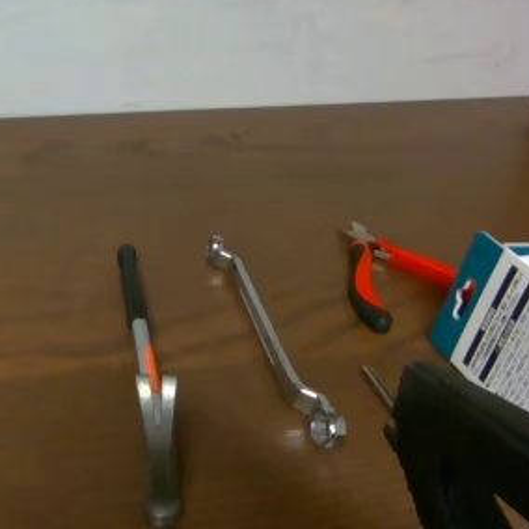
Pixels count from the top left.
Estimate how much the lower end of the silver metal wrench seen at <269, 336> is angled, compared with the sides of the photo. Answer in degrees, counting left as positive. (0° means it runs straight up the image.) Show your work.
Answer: Ends: lower <328, 450>; upper <215, 234>
Result: -28
